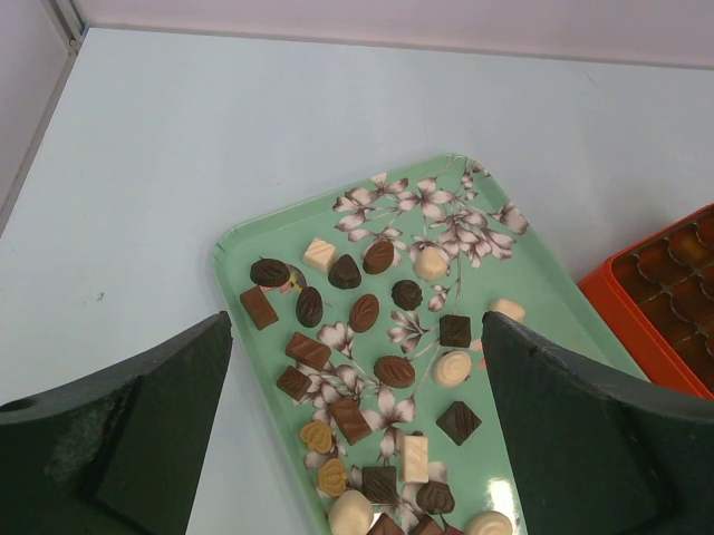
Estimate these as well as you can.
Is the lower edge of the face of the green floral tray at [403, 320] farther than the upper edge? no
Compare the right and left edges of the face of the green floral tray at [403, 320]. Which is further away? the right edge
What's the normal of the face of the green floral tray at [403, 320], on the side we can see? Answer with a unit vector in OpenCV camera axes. [0.09, -0.47, -0.88]
